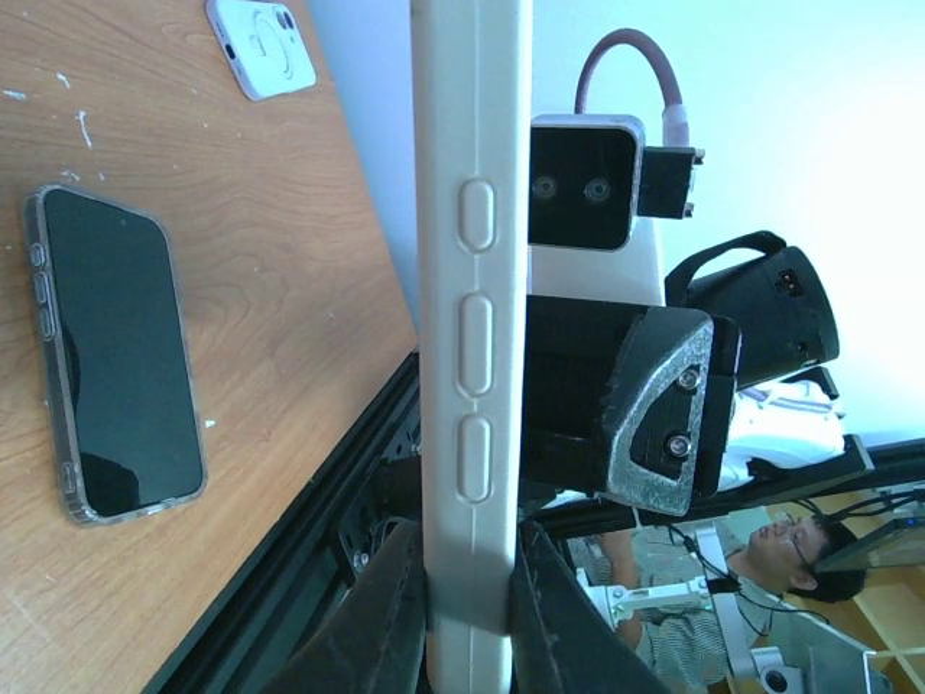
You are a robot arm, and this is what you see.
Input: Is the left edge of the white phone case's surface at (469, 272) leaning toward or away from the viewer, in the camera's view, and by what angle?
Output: 2 degrees away from the viewer.
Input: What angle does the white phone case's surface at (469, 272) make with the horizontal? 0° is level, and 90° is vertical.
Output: 84 degrees.
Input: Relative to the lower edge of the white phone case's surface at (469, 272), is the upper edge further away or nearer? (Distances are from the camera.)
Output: Nearer.
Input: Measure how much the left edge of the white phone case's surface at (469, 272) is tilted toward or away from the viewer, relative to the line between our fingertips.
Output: 2 degrees away from the viewer.
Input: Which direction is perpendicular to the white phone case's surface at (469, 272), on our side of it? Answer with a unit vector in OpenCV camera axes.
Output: x=-0.05, y=0.29, z=-0.96
